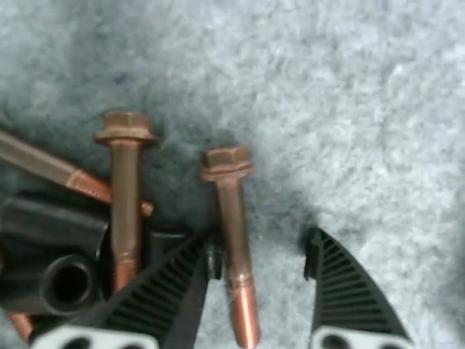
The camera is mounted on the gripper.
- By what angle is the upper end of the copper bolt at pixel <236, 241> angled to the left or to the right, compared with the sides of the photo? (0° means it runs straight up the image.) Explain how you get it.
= Ends: upper <224, 147>; lower <248, 348>
Result: left by 7 degrees
